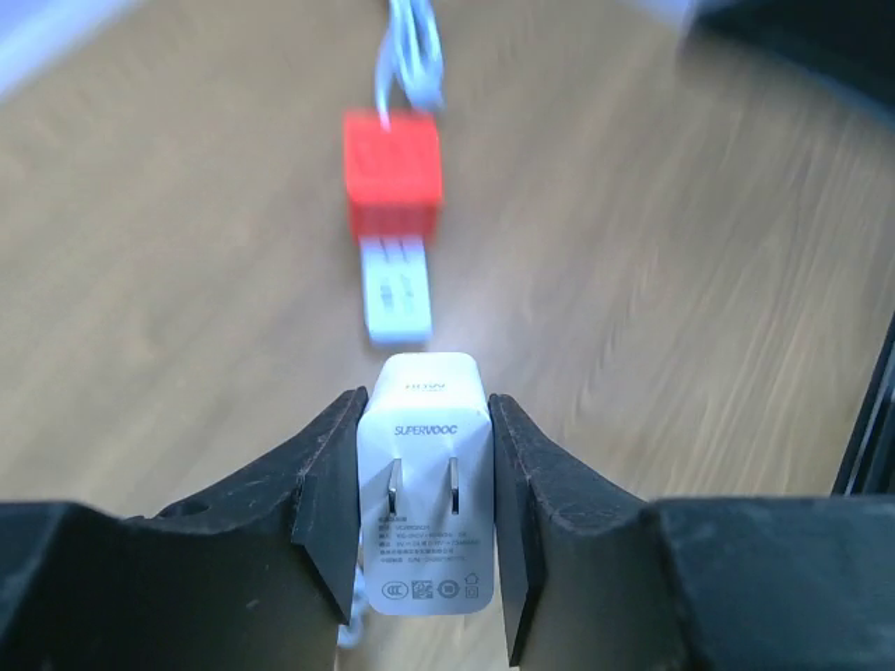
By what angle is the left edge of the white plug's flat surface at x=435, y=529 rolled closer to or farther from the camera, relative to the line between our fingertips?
2° closer to the camera
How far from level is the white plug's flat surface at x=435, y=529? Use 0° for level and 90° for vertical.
33°
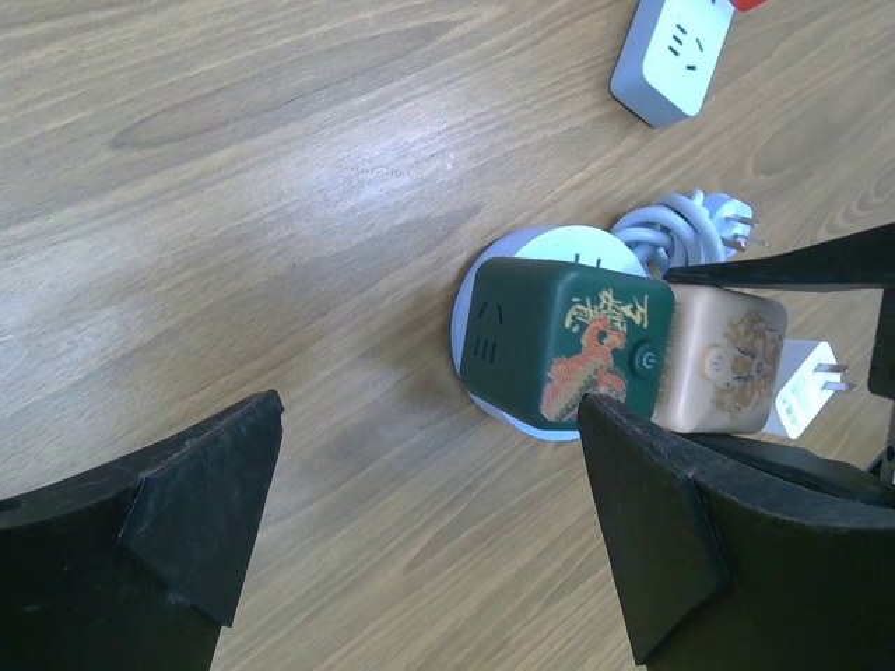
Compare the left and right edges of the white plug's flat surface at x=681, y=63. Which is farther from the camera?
the right edge
